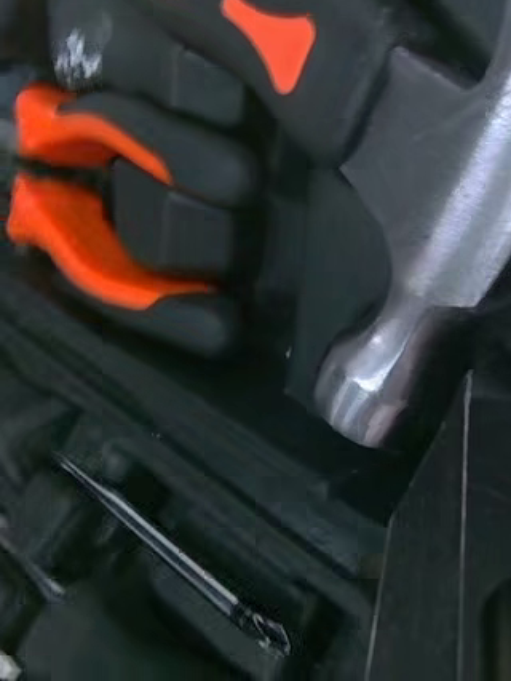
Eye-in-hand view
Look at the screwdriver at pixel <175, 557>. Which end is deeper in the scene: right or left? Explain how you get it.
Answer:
Ends: right <287, 655>; left <58, 454>
Axis, left to right (right, down, forward): [0.61, 0.38, -0.69]
Result: left
